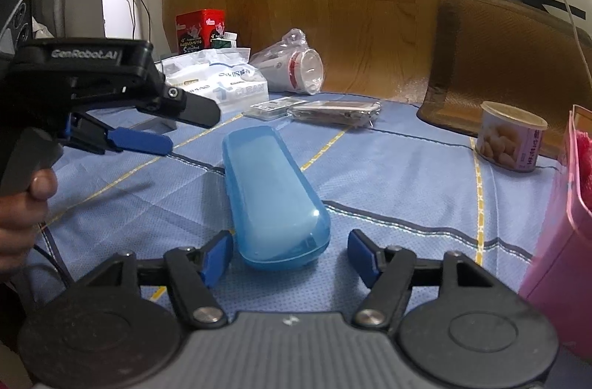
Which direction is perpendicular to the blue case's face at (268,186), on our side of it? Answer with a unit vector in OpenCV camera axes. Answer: x=-0.11, y=-0.76, z=-0.64
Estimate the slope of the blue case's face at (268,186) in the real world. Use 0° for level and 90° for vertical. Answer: 6°
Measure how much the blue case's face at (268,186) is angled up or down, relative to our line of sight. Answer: 52° up
